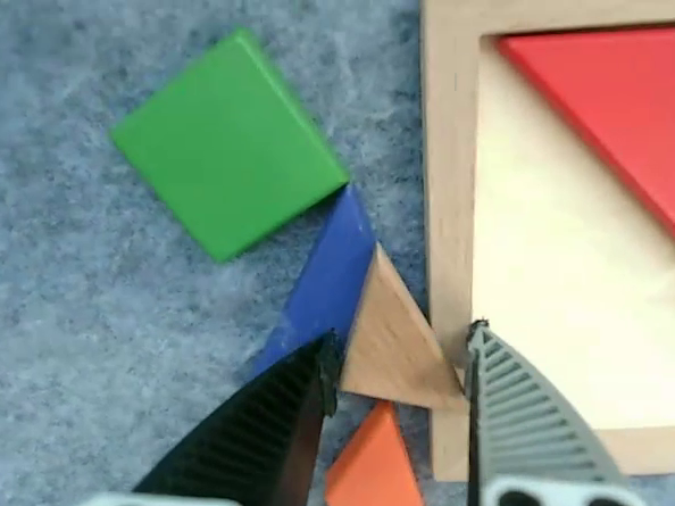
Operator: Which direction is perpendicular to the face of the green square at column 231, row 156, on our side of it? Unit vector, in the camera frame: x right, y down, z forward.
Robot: [-0.05, 0.38, -0.92]
